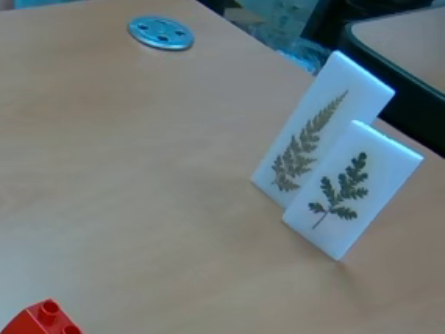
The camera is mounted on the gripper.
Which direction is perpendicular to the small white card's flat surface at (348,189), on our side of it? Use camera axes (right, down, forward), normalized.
[-0.53, 0.22, -0.82]
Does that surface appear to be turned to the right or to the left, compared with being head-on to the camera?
To the left
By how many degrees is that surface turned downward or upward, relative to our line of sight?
15° downward
